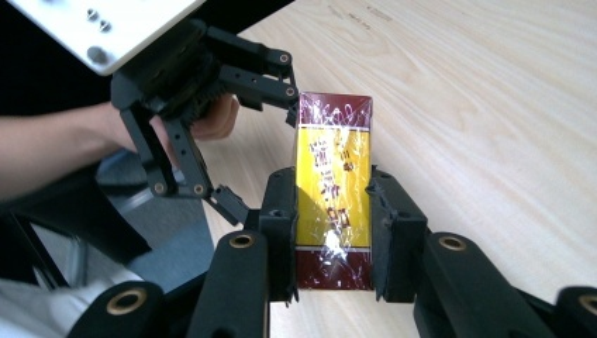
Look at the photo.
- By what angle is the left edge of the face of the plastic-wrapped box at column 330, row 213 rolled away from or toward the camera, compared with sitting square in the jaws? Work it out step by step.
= Normal (right, down, forward): x=0.03, y=-0.21, z=-0.98
Line between the fingertips: x=1.00, y=0.01, z=0.01
Result: 1 degree toward the camera
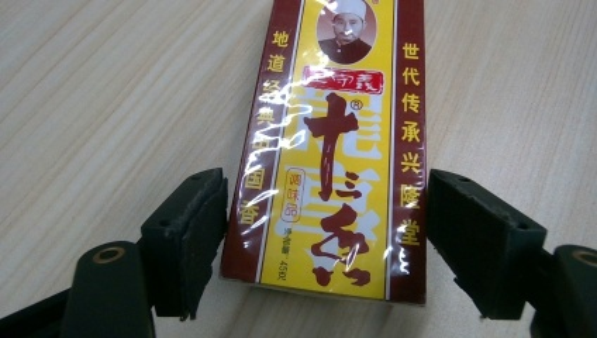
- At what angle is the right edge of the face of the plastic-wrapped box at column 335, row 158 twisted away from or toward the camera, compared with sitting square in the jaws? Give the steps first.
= Normal (right, down, forward): x=-0.02, y=-0.32, z=-0.95
Line between the fingertips: x=1.00, y=0.00, z=0.00
Result: 1 degree toward the camera
